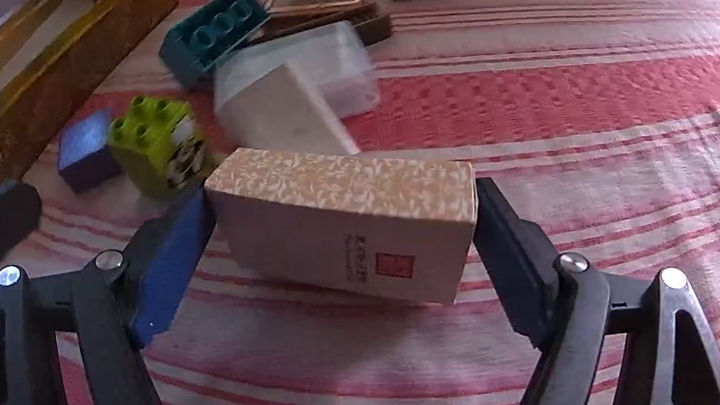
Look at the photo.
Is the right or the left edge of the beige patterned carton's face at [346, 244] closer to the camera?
Right
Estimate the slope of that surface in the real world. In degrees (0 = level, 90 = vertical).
75 deg
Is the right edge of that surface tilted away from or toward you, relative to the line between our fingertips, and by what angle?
Toward by 14 deg
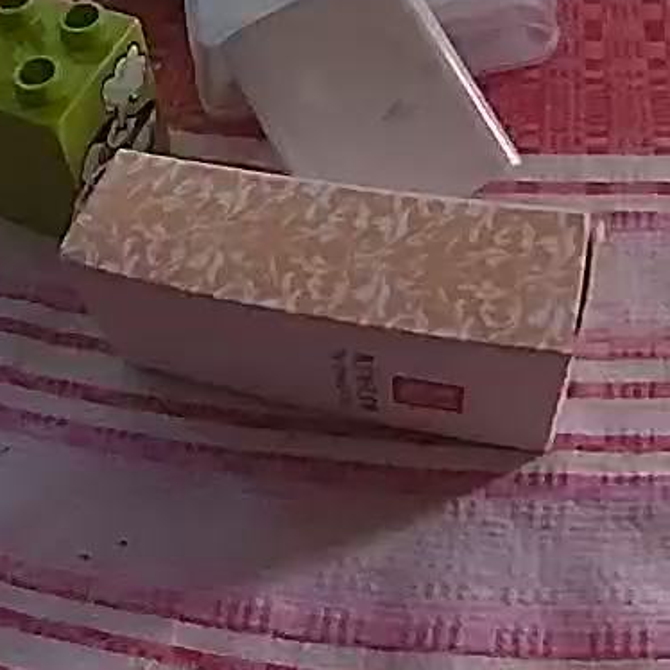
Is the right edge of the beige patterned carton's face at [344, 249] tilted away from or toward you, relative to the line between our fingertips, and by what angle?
Toward by 8 deg
